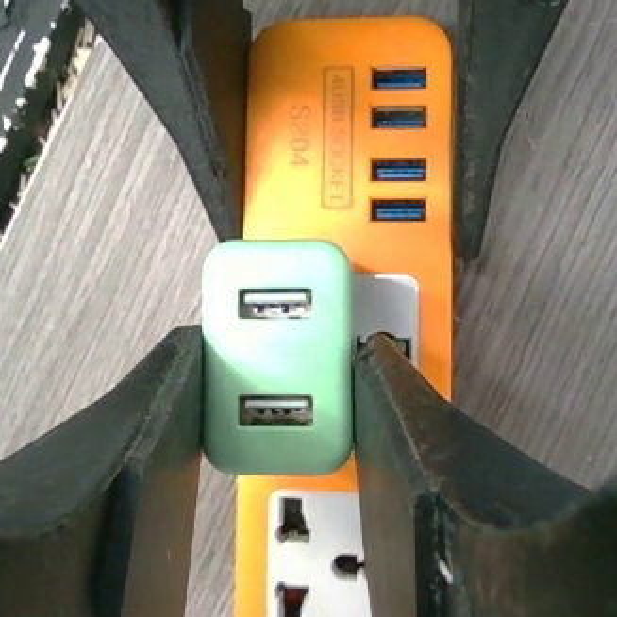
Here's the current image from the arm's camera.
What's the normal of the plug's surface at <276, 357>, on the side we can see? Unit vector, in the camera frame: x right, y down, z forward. [-0.05, -0.04, -1.00]
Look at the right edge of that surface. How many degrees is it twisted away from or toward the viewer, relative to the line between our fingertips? 4° toward the viewer
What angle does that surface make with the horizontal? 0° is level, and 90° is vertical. 5°
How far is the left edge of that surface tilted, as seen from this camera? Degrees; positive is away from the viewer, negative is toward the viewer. 5
